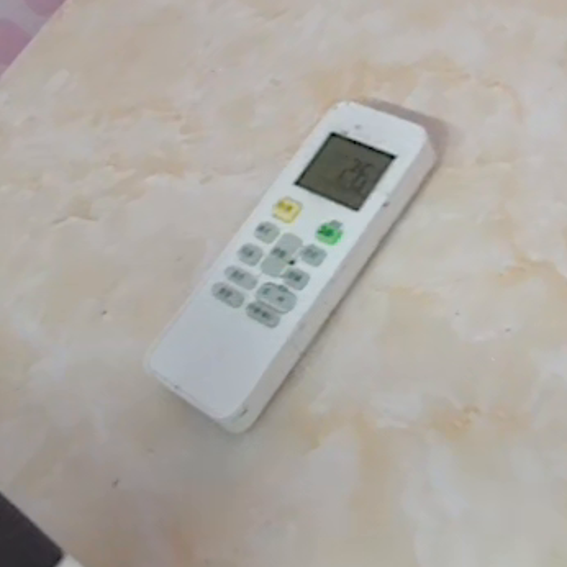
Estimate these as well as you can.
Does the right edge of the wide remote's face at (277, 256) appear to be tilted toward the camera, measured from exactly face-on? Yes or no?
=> yes
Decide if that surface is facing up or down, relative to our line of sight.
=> up
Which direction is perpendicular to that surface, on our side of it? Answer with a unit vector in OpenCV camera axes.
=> (-0.45, -0.53, -0.72)
